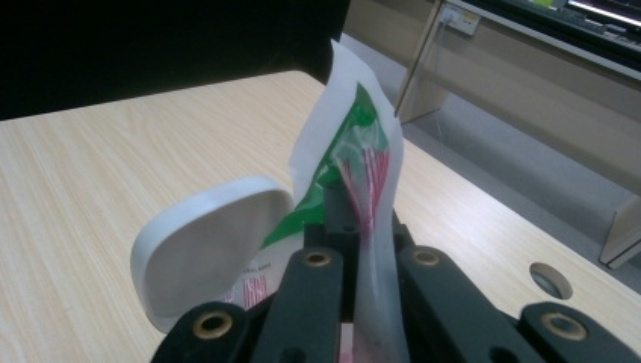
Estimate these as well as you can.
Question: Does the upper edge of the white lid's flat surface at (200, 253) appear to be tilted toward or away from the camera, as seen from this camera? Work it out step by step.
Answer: Normal (right, down, forward): x=0.69, y=0.60, z=-0.39
Result: toward the camera

